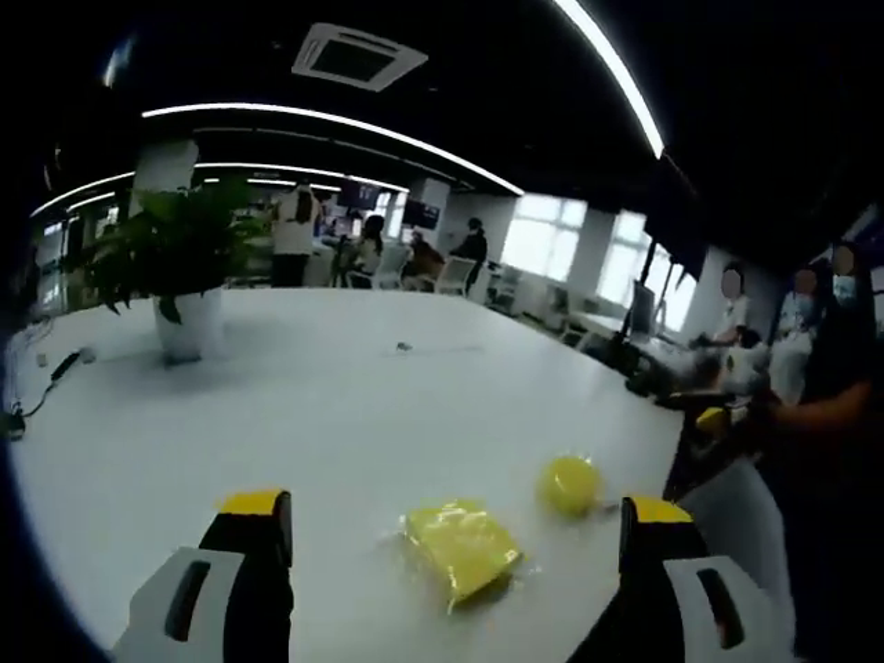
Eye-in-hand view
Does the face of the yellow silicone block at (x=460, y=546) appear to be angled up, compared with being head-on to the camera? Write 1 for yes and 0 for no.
1
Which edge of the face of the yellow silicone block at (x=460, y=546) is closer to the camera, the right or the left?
Left
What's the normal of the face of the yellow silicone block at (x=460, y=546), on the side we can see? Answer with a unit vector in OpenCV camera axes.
(0.29, -0.92, -0.25)
